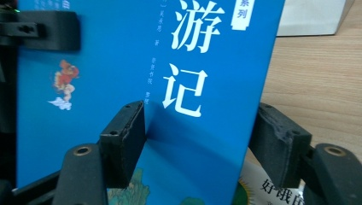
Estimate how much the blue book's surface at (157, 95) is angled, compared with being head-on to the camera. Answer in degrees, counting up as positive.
-4

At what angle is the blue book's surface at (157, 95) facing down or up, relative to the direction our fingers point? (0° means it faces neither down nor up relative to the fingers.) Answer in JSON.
{"direction": "up", "degrees": 12}

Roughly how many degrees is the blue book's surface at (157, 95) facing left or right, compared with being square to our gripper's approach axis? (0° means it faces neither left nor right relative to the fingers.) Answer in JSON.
{"direction": "left", "degrees": 22}

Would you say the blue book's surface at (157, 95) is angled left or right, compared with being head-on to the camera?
left

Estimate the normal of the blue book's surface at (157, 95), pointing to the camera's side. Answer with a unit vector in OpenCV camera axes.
(-0.36, 0.09, -0.93)

